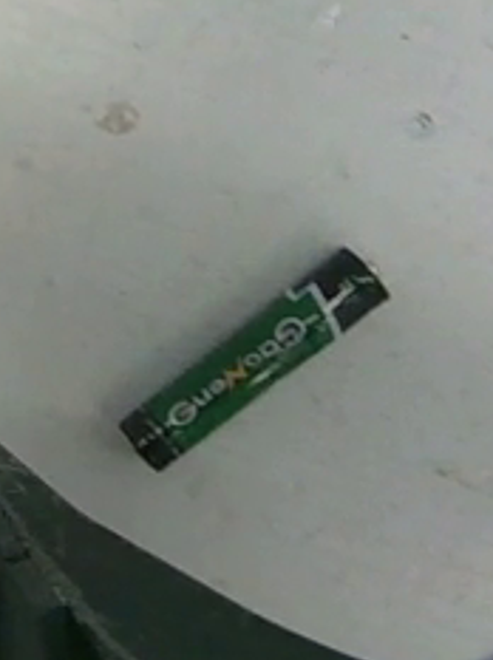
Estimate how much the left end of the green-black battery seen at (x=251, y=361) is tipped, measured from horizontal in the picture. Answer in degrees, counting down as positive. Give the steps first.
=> Ends: left (x=137, y=448); right (x=371, y=270)
Result: 37
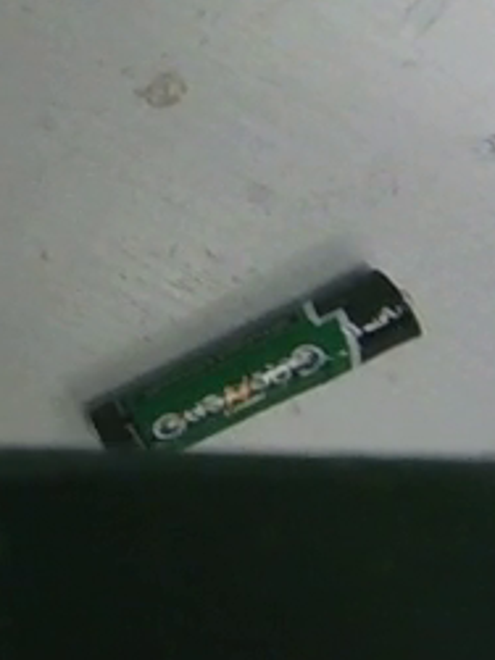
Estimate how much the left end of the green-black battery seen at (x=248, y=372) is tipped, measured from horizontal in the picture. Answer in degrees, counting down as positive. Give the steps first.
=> Ends: left (x=101, y=442); right (x=405, y=296)
Result: 26
